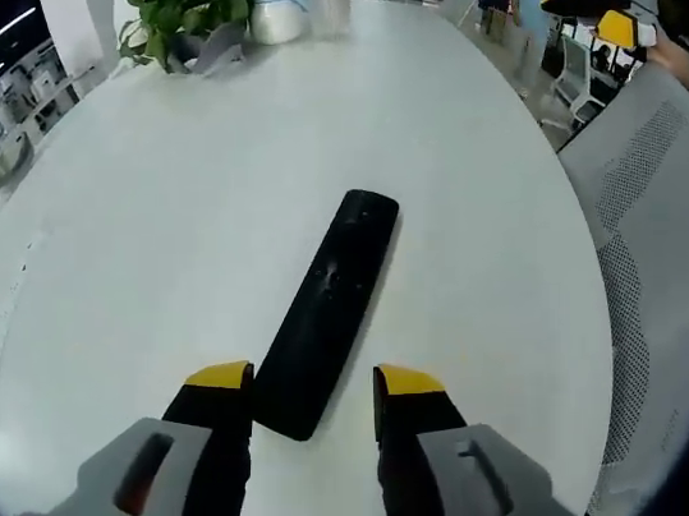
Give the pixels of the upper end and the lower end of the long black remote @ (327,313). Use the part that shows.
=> (374,192) and (274,430)
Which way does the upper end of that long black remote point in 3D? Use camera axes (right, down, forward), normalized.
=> (0.33, -0.83, 0.46)
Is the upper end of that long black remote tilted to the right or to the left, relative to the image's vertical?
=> Right
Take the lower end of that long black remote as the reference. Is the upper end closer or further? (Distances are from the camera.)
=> Further
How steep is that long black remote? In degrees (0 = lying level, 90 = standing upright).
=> 0°
